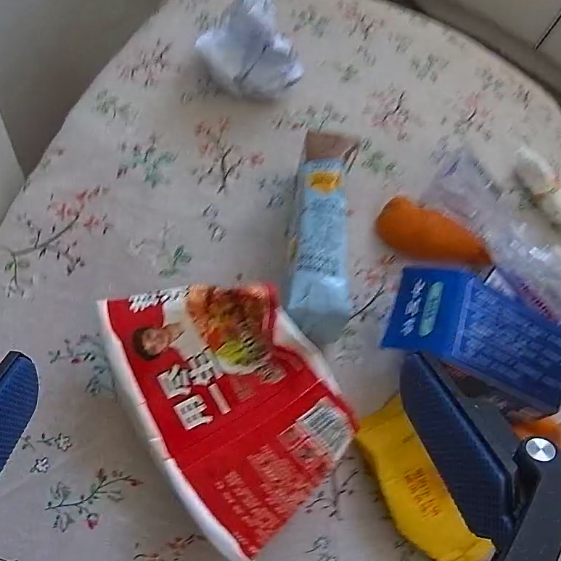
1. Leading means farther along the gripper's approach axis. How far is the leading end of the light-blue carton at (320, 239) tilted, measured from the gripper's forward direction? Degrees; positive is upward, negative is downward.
48
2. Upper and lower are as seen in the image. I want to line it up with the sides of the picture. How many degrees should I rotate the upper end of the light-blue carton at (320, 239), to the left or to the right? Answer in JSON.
{"turn": "left", "degrees": 2}
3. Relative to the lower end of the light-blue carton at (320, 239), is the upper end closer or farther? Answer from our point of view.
Farther.
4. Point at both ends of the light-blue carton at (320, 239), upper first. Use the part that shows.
(323, 131) and (314, 347)
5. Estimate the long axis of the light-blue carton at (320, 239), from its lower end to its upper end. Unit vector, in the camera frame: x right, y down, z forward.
[0.08, -0.92, 0.37]
